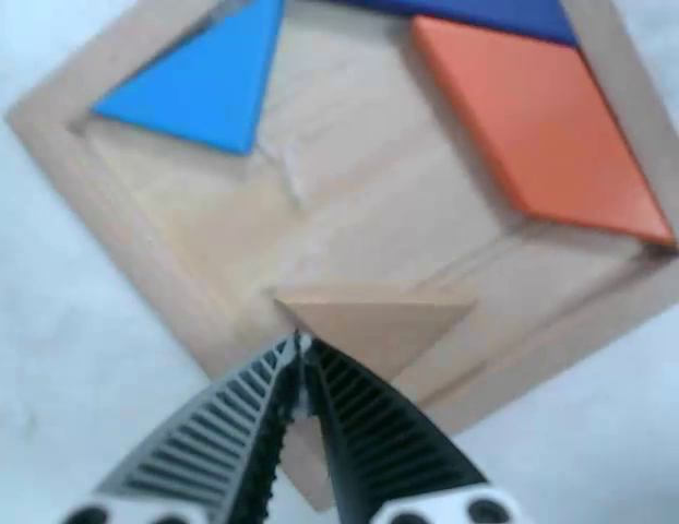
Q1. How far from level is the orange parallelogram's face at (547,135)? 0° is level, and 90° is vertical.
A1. 1°

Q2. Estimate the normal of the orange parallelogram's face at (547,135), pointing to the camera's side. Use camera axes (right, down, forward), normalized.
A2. (0.05, 0.31, -0.95)

